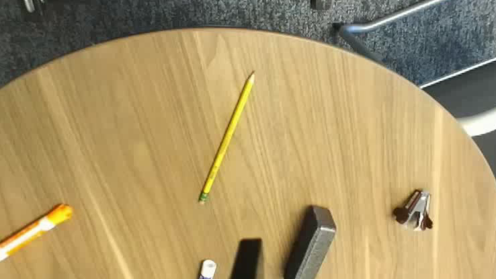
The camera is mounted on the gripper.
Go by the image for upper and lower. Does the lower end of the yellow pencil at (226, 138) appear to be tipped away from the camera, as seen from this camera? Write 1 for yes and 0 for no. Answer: 1
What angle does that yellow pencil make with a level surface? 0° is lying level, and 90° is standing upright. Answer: 1°
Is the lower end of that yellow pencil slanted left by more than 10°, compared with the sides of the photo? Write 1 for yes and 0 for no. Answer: 1
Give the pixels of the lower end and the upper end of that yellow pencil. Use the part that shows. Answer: (200, 203) and (253, 72)
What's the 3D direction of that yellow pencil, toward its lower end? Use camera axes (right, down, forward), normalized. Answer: x=-0.37, y=0.86, z=0.34
